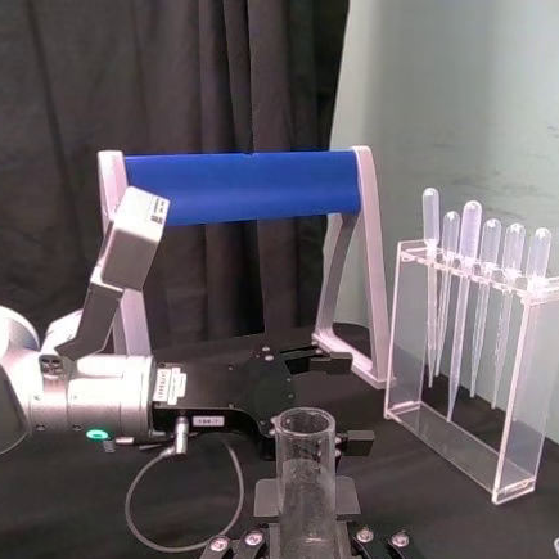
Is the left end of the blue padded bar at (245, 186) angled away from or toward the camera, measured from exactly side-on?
toward the camera
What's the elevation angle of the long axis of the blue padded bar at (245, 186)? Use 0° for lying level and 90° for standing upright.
2°
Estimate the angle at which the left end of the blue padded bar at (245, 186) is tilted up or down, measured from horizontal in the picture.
down by 3°
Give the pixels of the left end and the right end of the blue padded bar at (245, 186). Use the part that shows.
(128, 192) and (360, 181)
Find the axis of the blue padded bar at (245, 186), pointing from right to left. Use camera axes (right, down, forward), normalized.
x=-0.89, y=0.12, z=-0.44
